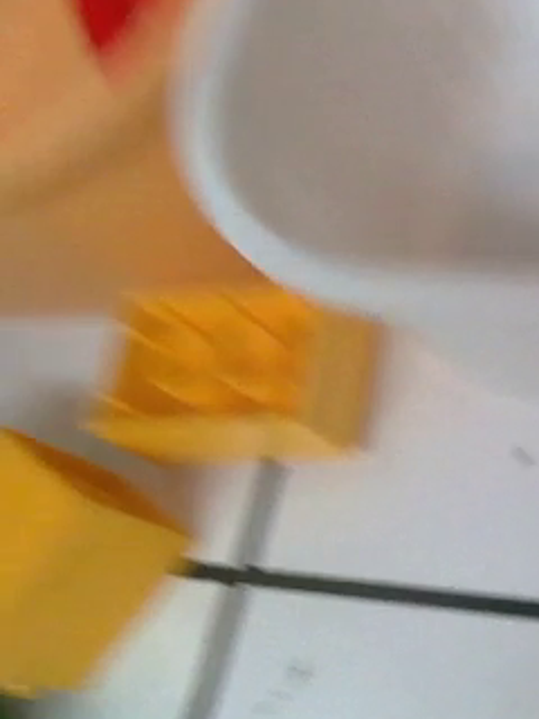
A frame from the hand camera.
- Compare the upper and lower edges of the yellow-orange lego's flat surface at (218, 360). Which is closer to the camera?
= The lower edge.
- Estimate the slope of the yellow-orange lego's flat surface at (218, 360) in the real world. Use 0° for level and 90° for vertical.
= 3 deg.
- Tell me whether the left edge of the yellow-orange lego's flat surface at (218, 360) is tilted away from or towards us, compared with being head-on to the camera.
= Away.
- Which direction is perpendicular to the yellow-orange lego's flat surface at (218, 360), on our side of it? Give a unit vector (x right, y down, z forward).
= (-0.58, -0.36, -0.73)
